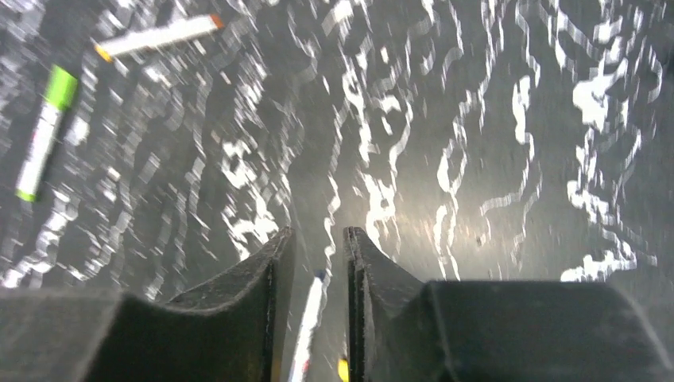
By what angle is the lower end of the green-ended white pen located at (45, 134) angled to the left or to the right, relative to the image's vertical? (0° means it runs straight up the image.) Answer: left by 20 deg
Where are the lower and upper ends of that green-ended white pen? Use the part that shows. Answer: (20, 200) and (68, 70)
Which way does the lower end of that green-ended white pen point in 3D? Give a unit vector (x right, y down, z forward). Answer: [-0.30, 0.95, -0.07]
